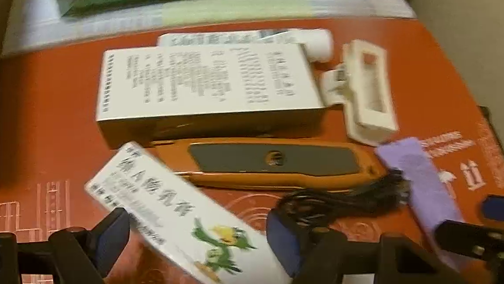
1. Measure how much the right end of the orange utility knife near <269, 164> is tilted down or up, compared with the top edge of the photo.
Down by 2 degrees
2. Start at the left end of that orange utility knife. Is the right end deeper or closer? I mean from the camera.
Deeper
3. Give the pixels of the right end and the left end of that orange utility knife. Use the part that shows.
<385, 167> and <151, 159>
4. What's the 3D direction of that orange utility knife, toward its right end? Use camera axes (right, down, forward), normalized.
(0.99, 0.04, 0.11)
